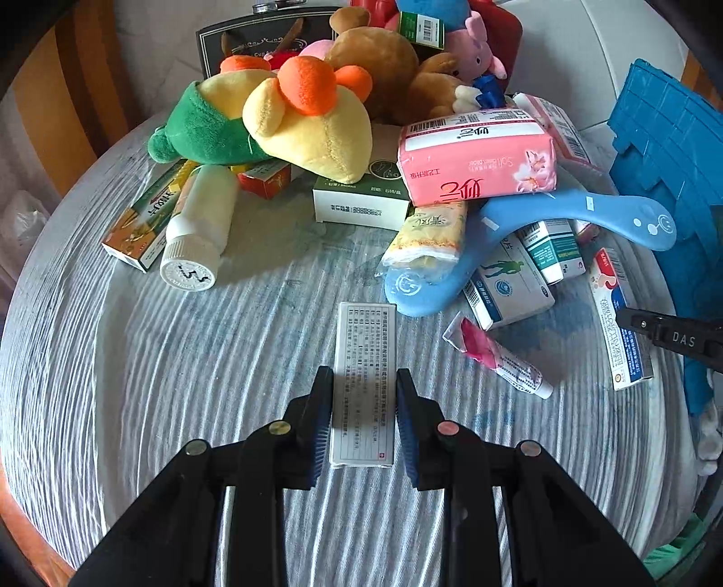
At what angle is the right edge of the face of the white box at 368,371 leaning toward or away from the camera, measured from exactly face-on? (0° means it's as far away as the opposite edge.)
1° away
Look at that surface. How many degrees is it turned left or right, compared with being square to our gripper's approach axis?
2° left
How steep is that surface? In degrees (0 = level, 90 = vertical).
5°
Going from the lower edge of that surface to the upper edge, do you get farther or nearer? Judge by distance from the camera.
farther
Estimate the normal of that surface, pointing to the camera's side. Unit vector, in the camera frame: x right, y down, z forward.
(0.00, -0.45, -0.90)
